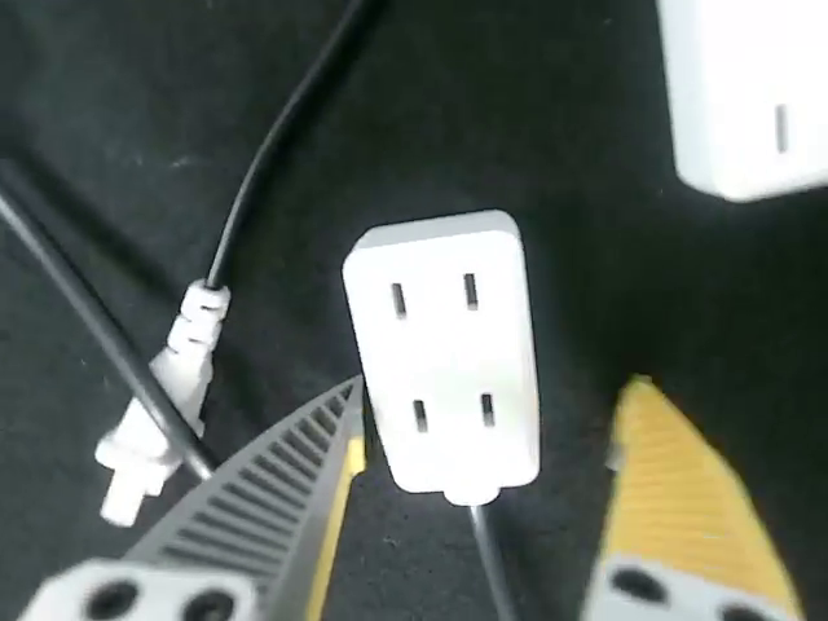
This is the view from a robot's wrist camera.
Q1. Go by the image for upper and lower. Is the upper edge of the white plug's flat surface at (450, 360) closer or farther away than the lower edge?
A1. closer

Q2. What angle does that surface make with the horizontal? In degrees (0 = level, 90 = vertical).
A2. 1 deg

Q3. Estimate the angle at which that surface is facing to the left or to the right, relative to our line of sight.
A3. 4 deg to the left

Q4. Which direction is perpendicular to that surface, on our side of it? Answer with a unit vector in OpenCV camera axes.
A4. [-0.11, 0.34, -0.93]

